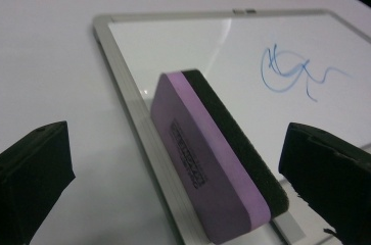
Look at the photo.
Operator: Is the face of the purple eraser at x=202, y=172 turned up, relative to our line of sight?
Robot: no
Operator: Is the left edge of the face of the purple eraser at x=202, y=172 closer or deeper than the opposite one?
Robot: deeper
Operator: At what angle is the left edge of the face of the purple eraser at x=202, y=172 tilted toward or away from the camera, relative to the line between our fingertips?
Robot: away from the camera by 63°
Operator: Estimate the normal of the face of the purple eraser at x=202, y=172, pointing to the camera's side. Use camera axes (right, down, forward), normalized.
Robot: [-0.83, 0.16, -0.54]
